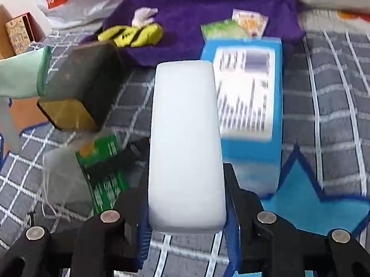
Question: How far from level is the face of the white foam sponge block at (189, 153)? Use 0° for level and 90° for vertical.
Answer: 15 deg.

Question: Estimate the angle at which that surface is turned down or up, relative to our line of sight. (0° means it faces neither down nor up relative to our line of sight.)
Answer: 19 deg up.

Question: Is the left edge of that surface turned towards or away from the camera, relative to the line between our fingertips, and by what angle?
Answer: 3 deg away from the camera.

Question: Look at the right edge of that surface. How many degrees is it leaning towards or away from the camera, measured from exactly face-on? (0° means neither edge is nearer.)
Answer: 3 deg towards the camera.

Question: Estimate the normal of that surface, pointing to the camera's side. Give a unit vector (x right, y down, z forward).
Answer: [-0.07, -0.38, -0.92]

